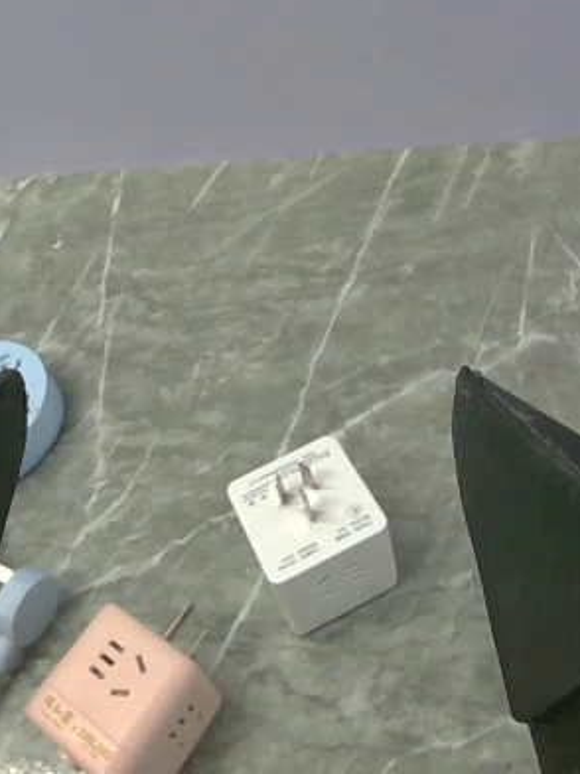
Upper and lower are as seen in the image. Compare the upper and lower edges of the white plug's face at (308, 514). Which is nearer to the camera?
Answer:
lower
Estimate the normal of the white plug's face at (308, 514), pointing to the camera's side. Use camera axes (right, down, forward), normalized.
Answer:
(-0.18, -0.62, -0.76)
